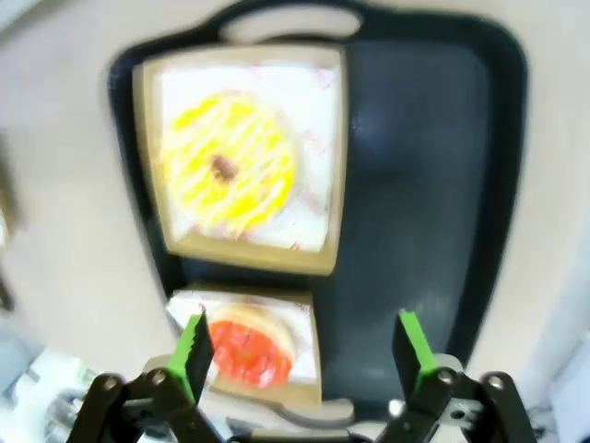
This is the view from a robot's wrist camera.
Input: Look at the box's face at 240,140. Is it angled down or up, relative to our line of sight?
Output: down
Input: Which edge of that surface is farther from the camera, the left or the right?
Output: the left edge
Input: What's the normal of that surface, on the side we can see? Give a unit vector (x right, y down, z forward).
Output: x=-0.19, y=0.39, z=-0.90
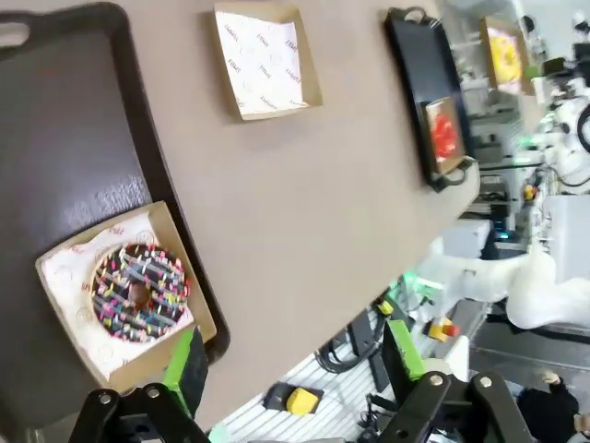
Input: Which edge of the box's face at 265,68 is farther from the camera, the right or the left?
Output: the right edge
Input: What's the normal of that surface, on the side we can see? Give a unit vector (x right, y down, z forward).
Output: x=0.64, y=0.05, z=-0.77
